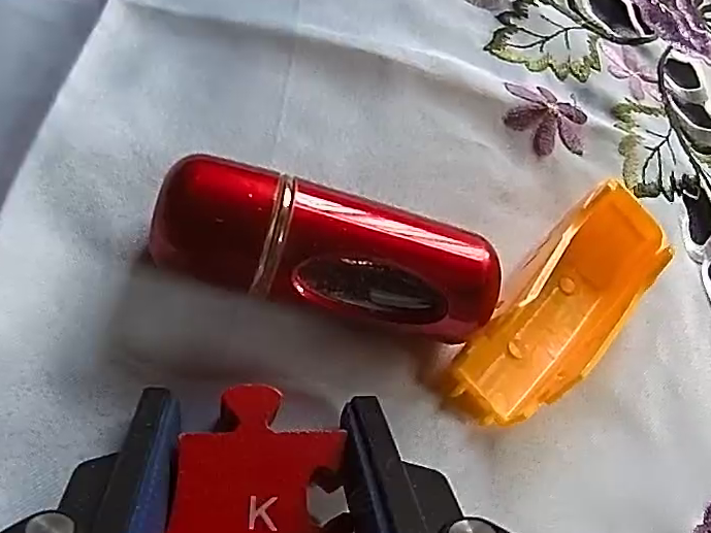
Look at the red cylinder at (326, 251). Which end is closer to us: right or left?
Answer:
Left.
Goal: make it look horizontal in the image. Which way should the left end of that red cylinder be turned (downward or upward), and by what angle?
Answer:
Turn it down by 16 degrees.
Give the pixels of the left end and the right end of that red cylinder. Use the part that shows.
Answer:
(156, 202) and (496, 302)
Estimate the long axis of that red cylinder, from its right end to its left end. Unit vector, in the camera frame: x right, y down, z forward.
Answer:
x=-0.94, y=-0.27, z=-0.22
